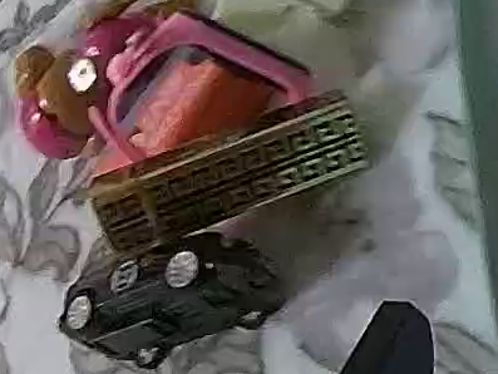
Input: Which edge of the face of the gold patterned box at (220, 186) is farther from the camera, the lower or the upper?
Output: the lower edge
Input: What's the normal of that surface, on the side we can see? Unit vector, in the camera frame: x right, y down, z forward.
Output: x=0.15, y=0.33, z=-0.93
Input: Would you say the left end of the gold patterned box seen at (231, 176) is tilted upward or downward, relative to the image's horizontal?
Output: downward
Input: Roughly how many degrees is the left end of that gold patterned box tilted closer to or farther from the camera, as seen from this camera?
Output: 0°
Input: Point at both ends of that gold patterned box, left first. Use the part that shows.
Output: (100, 228) and (364, 126)
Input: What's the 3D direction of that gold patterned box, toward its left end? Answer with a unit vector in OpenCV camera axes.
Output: x=-0.94, y=0.35, z=-0.02
